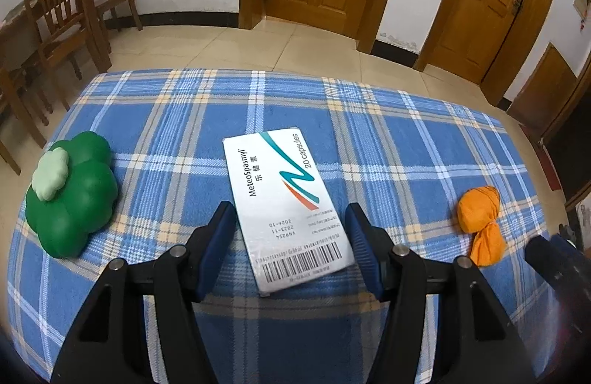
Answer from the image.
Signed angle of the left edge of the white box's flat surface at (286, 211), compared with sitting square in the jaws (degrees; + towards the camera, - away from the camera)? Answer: 8
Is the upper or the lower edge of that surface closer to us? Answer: the lower edge
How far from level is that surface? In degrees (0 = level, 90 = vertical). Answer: 3°
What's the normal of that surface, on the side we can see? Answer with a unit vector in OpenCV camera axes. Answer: [0.16, -0.41, -0.90]
